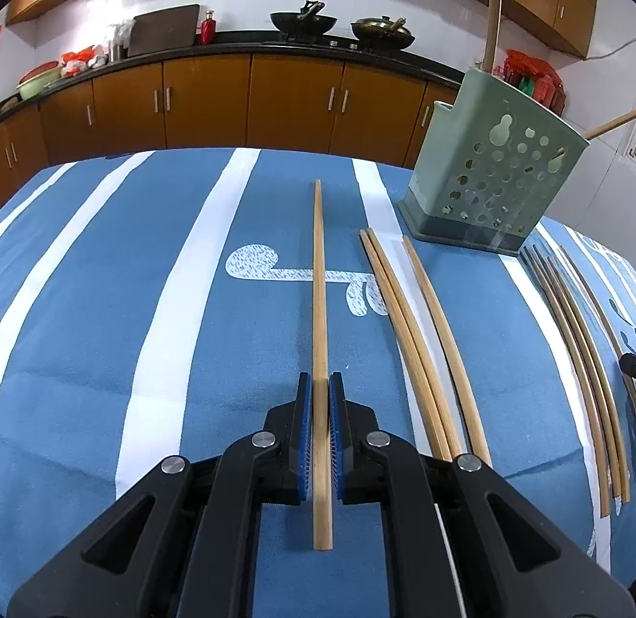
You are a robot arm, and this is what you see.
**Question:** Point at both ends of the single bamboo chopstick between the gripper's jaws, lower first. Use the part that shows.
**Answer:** (322,550) and (318,179)

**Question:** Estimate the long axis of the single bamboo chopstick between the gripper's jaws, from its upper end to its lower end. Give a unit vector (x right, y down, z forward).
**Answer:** x=0.01, y=0.77, z=-0.64

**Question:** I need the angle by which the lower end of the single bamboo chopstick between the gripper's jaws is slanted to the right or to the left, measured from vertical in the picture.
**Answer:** 1° to the right.

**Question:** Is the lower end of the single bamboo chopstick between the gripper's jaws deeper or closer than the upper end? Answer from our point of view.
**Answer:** Closer.

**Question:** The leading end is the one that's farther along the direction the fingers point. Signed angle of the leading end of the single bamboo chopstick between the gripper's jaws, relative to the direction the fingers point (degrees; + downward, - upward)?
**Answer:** -35

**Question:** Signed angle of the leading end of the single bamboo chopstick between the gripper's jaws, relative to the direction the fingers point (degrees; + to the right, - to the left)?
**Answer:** -1

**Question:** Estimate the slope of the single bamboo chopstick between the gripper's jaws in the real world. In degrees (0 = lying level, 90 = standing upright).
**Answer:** 1°.

